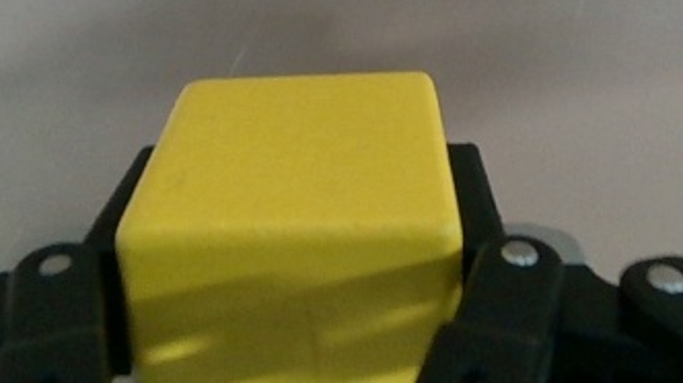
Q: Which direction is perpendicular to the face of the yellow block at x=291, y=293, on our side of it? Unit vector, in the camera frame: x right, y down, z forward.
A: [-0.03, 0.55, -0.83]
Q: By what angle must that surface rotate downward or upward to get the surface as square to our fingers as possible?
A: Turn it 6 deg up
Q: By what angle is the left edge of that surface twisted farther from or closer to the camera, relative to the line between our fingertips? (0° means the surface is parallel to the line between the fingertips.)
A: 1 deg farther
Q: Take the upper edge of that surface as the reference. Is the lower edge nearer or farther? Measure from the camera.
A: Farther
